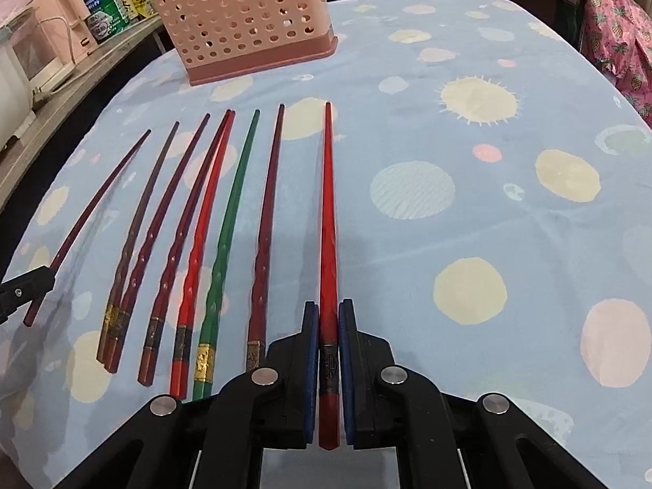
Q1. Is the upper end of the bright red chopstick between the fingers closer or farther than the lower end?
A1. Farther

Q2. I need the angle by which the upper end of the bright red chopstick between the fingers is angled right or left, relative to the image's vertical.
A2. 0°

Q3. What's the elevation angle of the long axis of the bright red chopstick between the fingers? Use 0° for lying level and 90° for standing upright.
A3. 11°

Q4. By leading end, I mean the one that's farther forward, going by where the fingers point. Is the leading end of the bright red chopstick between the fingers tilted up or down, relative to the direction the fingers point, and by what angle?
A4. Up by 28°

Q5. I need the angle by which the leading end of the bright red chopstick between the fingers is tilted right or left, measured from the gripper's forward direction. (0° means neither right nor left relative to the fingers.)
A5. Left by 1°

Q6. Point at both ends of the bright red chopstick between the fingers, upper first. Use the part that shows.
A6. (327, 102) and (329, 450)

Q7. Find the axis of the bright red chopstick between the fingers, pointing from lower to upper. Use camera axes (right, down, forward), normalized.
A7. [0.00, -0.71, 0.70]

